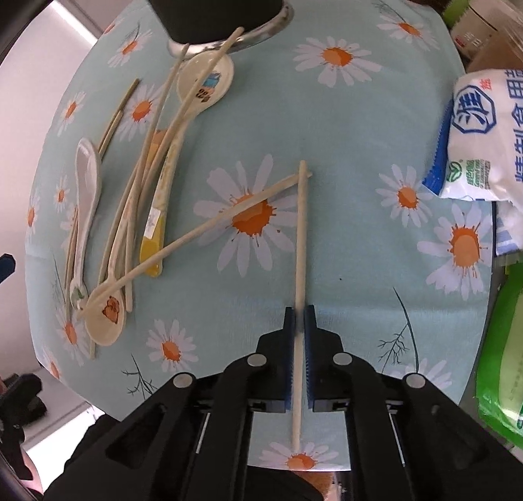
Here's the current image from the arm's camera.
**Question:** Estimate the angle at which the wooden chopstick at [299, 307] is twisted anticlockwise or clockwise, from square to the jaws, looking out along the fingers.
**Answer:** 1° clockwise.

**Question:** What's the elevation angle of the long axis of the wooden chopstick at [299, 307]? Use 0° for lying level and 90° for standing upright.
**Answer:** 2°.

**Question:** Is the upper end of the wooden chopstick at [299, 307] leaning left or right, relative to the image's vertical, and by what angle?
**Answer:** 2° right.

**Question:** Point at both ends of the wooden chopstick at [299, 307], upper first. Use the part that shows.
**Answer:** [303, 160] and [295, 452]

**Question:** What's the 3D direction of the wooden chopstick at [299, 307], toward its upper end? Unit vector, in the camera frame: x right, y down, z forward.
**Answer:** x=0.02, y=-1.00, z=-0.03

